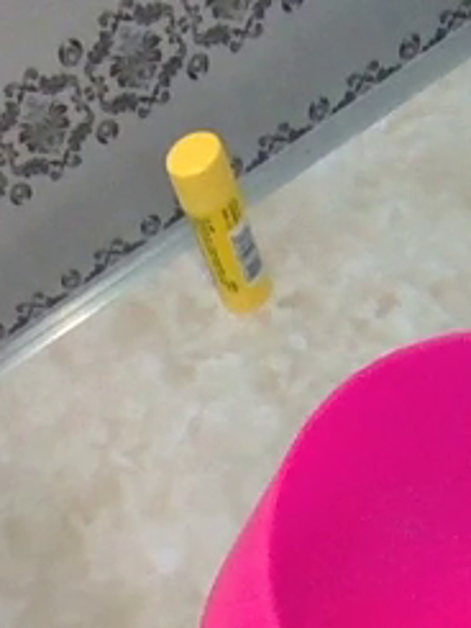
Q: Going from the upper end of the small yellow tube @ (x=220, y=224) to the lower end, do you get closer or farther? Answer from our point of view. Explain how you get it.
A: Ends: lower (x=254, y=309); upper (x=185, y=136)
Axis, upper to lower (right, down, forward): [0.28, 0.61, 0.74]
Result: farther
